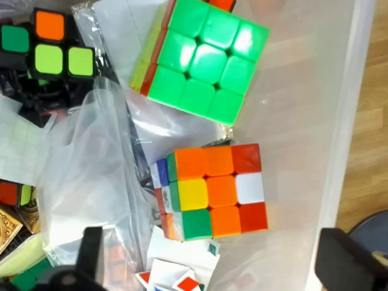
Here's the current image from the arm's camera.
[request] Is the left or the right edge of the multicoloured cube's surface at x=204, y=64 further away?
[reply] right
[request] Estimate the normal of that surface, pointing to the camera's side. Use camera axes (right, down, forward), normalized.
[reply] x=0.25, y=0.22, z=-0.94
